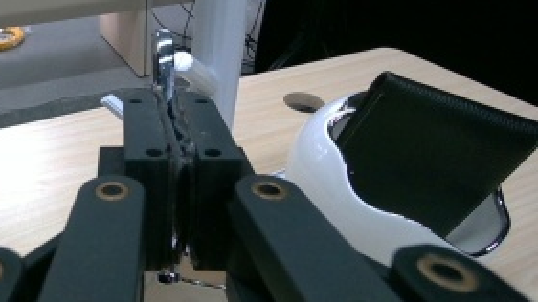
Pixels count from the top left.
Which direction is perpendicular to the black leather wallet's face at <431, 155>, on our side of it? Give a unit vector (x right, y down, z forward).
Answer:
x=0.02, y=0.50, z=-0.86
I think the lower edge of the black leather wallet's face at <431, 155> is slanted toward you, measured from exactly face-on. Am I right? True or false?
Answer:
False
